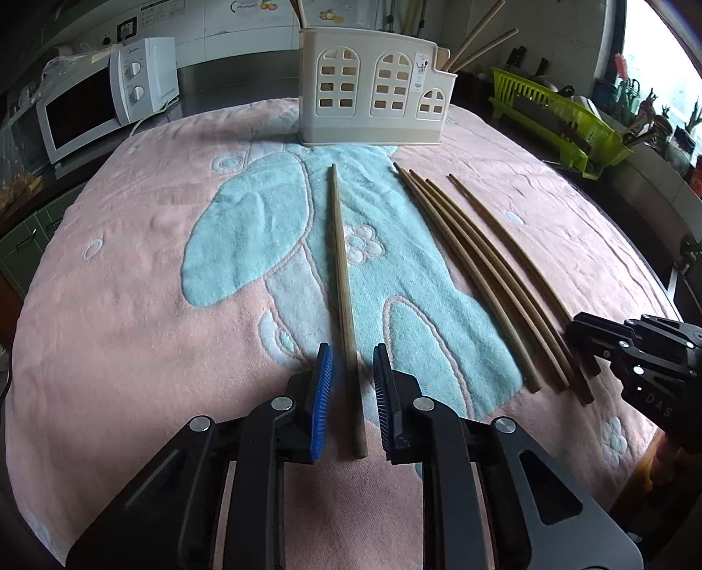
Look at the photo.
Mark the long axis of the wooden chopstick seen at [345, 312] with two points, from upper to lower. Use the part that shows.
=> [332, 164] and [360, 458]
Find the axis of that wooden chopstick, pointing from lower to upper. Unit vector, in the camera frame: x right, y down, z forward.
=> [-0.09, -0.80, 0.60]
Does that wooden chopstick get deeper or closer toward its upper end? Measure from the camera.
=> Deeper.
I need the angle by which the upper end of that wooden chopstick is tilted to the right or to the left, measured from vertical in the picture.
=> To the left by 5 deg.
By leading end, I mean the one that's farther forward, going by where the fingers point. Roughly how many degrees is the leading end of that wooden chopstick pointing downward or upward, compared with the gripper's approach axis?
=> Upward by 37 deg.
